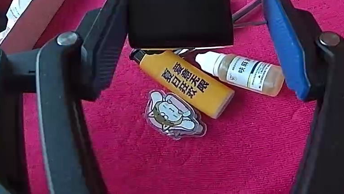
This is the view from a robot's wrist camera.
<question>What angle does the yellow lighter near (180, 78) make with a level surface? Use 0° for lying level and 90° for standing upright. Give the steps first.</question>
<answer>Ends: left (137, 47); right (226, 107)
Axis, right to left (right, down, forward): x=-0.74, y=-0.58, z=0.34
Up: x=-0.41, y=-0.24, z=-0.88
Result: 8°</answer>
